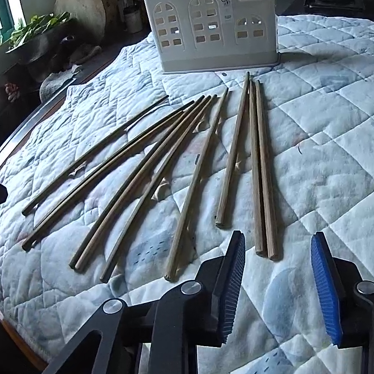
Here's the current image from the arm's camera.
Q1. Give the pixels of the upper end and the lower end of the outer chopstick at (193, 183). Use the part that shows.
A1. (228, 89) and (167, 280)

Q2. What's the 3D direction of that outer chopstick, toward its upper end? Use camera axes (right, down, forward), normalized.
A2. [0.26, -0.76, 0.60]

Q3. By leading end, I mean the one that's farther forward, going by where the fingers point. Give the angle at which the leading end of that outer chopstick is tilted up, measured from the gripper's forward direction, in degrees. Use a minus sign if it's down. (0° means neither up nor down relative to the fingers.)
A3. 32

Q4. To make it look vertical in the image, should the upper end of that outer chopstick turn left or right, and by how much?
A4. turn it left by 18 degrees

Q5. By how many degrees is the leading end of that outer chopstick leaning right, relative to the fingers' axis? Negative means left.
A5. 3

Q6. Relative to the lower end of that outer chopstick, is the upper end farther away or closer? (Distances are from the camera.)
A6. farther away

